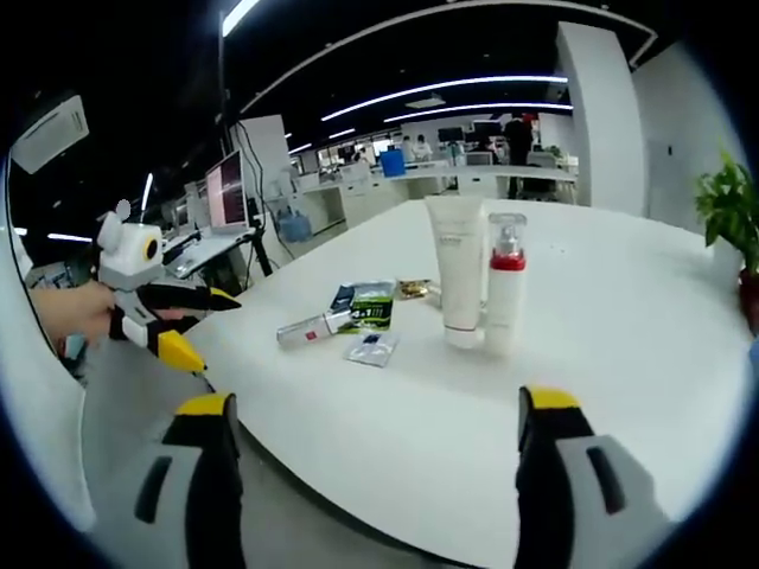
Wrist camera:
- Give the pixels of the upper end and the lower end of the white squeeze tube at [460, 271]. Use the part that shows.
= [453, 194] and [462, 348]
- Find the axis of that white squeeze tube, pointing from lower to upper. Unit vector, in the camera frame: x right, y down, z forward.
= x=-0.19, y=-0.89, z=-0.42
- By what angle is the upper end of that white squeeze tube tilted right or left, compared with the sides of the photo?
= 3 degrees left
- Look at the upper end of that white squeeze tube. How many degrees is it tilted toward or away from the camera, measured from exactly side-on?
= 27 degrees toward
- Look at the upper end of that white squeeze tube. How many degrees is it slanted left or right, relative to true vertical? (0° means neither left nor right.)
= 1 degree left
